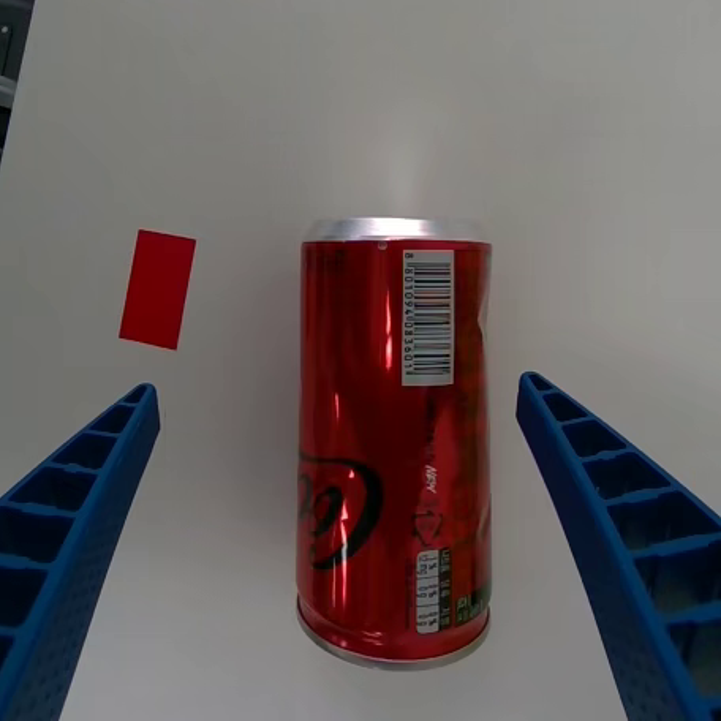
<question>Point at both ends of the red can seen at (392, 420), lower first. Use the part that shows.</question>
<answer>(378, 663) and (404, 219)</answer>
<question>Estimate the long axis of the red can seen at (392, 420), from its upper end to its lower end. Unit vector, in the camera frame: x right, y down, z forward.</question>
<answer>[-0.06, 0.99, 0.15]</answer>
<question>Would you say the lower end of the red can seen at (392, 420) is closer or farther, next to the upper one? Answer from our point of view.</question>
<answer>Farther.</answer>
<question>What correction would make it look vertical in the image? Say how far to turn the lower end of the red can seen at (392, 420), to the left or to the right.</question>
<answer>Turn it 3 degrees to the right.</answer>
